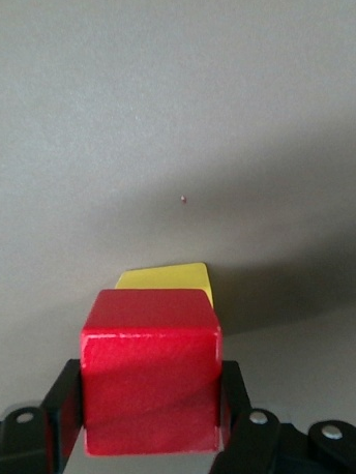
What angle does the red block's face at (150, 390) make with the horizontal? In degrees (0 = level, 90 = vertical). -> 5°.
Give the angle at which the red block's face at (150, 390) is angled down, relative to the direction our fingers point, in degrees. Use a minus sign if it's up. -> 1
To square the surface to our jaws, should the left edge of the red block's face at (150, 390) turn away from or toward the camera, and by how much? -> Turn it away from the camera by 2°.
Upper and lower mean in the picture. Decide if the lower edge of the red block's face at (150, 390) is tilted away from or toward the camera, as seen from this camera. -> Away from the camera.
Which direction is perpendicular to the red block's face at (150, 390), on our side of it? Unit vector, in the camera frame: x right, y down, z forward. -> (0.04, 0.13, -0.99)
